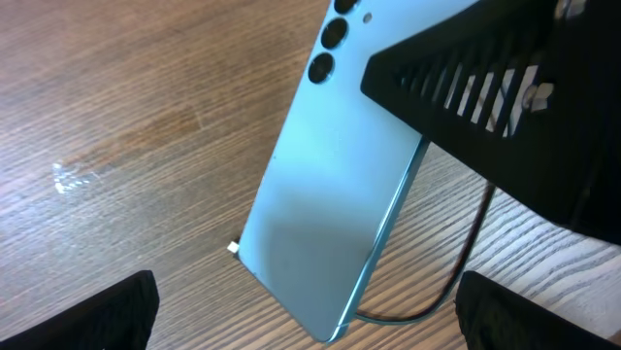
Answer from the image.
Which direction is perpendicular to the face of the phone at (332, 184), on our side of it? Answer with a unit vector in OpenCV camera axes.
x=-0.64, y=-0.14, z=-0.76
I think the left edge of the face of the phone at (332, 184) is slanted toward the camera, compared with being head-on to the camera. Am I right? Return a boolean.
false
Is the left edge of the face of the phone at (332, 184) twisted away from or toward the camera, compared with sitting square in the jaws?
away
